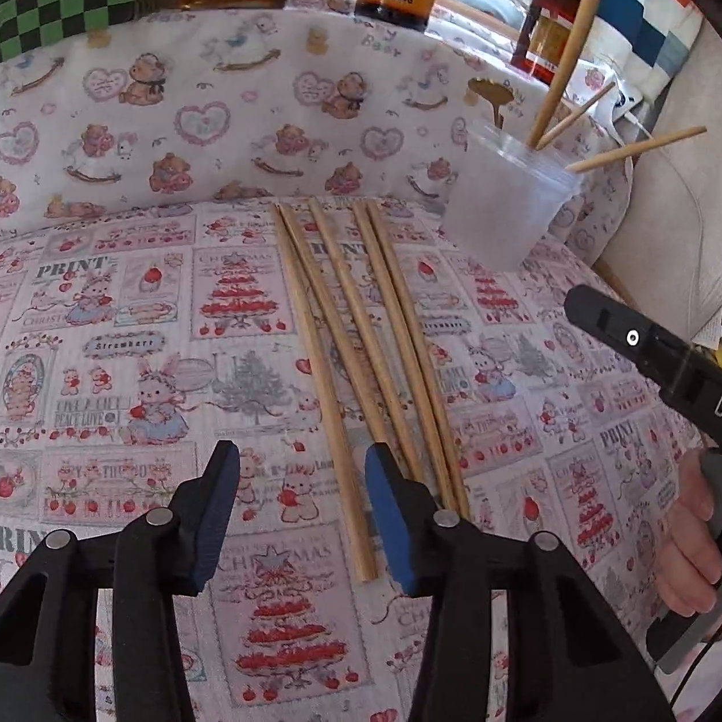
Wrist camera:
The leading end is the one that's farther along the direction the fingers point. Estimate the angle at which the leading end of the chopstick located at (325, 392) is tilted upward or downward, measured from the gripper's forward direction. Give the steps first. Ends: upper (275, 204); lower (370, 580)
Axis, lower to upper (right, down, forward): x=-0.28, y=-0.83, z=0.48
Fingers: x=-0.18, y=-0.27, z=0.95
Result: Up by 42°
